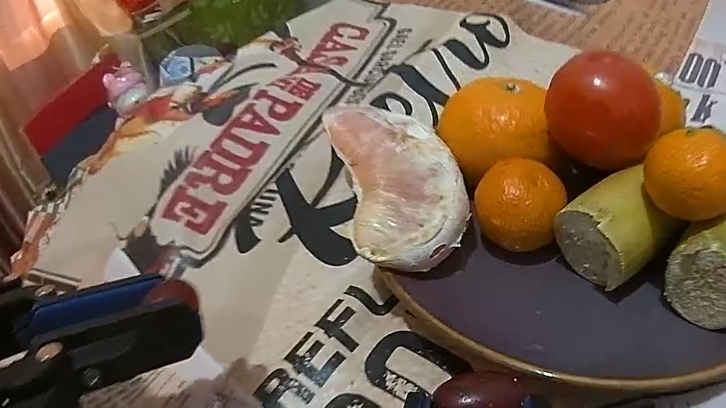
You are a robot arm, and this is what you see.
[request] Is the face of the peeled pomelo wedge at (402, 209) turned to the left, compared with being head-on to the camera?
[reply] Yes
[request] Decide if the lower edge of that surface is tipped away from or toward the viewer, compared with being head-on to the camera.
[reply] Toward
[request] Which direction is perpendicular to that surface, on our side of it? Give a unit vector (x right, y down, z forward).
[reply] [-0.17, -0.73, -0.66]
